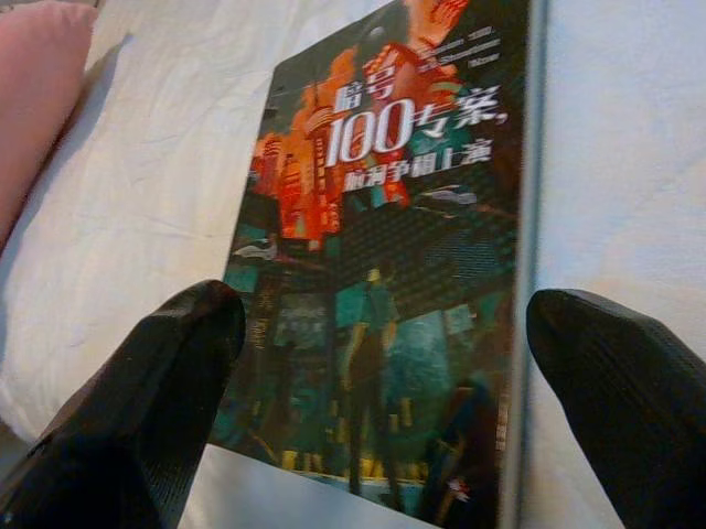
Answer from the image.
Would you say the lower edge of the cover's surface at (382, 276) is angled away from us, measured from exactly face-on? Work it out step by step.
Normal (right, down, forward): (-0.66, -0.26, -0.71)
Result: No
